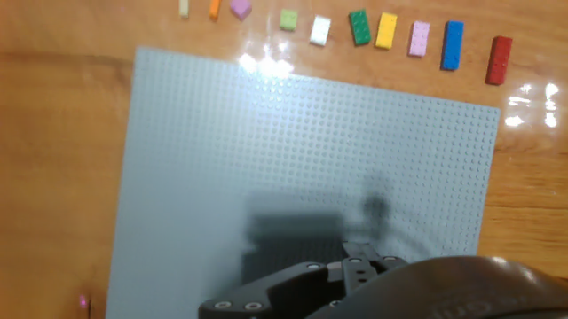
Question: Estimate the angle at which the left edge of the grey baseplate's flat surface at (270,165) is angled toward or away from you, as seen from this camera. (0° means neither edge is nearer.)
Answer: 0°

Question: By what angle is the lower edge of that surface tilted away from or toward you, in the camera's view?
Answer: 3° away from me

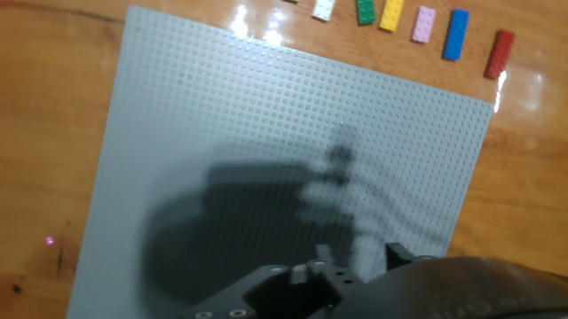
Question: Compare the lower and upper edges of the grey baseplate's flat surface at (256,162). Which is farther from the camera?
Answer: The lower edge

